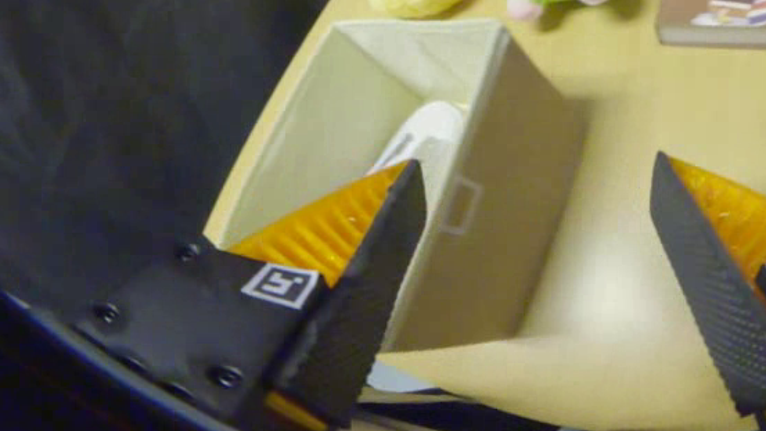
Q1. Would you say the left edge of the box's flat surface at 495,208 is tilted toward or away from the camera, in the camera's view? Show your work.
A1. Normal (right, down, forward): [0.66, 0.29, -0.69]
Result: toward

